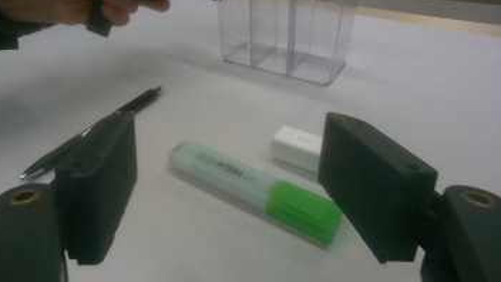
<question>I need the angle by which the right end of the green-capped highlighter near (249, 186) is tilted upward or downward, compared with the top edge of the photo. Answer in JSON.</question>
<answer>{"direction": "down", "degrees": 26}</answer>
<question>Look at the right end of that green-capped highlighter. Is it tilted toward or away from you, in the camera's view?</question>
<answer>toward</answer>
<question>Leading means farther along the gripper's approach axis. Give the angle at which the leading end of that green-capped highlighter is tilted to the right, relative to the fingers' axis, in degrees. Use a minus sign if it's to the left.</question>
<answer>-52</answer>
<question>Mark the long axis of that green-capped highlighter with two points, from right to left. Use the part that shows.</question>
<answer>(337, 228) and (172, 148)</answer>
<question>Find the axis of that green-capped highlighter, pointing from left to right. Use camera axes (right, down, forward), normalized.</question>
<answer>(0.86, 0.34, -0.38)</answer>
